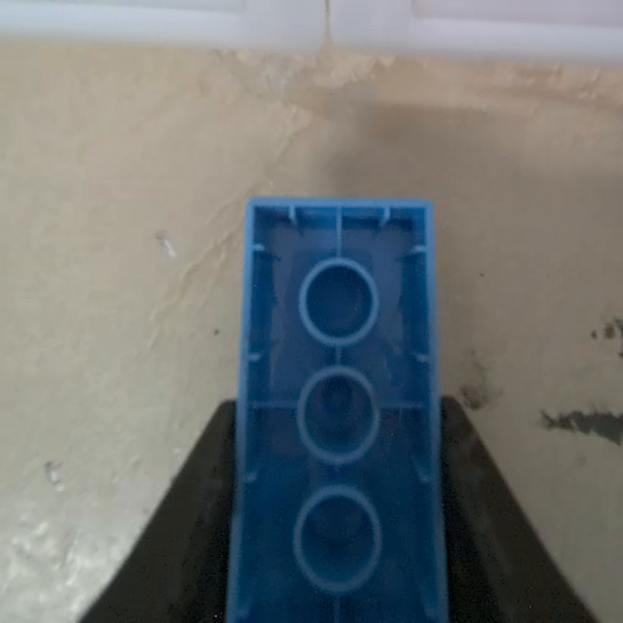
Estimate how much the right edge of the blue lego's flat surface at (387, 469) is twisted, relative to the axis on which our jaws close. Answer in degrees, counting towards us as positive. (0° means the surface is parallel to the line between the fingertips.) -1
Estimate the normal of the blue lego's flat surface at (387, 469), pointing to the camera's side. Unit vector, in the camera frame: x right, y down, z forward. x=-0.02, y=-0.03, z=-1.00
